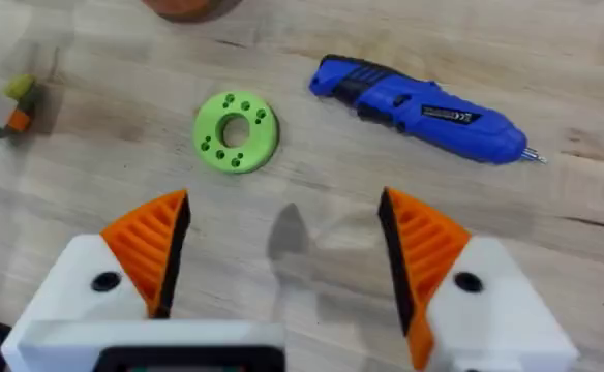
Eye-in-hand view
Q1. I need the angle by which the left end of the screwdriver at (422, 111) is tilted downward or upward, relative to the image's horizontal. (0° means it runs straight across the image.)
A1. 23 degrees up.

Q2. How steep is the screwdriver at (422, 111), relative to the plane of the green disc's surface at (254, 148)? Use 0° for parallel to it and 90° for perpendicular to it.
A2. 3 degrees.

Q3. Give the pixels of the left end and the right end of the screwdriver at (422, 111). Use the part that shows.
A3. (316, 67) and (546, 163)

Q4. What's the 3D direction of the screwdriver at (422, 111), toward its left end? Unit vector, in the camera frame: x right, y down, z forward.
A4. [-0.88, -0.45, 0.18]

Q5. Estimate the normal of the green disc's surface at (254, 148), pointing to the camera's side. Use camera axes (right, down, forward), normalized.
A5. [-0.11, -0.08, -0.99]

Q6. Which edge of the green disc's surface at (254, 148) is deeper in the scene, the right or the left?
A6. Left.

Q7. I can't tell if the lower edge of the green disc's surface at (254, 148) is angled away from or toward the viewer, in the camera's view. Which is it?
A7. Toward.

